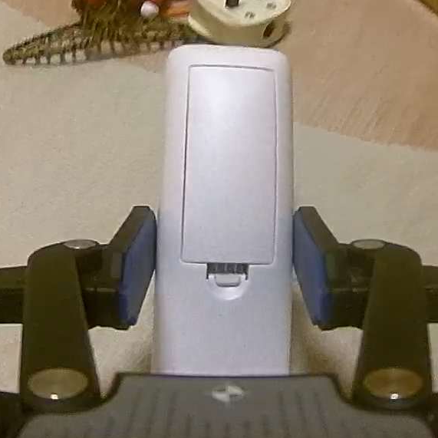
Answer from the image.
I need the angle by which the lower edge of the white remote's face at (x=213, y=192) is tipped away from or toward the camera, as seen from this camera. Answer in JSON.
{"direction": "toward", "degrees": 3}
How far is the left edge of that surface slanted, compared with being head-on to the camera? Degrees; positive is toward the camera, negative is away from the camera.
0
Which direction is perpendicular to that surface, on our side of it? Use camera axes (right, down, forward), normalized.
[0.01, -0.01, -1.00]
